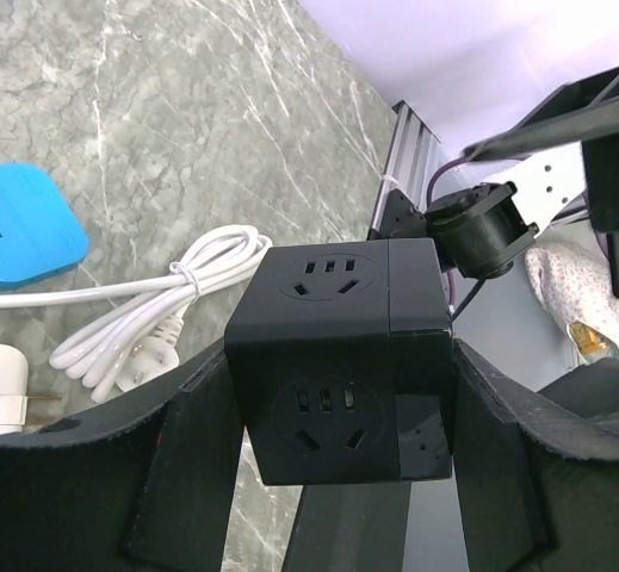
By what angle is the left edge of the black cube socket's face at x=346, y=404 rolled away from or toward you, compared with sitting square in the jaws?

away from me by 1°

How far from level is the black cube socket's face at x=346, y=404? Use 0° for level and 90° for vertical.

65°

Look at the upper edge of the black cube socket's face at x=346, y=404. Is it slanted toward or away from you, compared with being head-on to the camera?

toward me

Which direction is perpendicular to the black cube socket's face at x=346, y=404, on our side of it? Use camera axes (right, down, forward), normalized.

(-0.14, 0.37, -0.92)

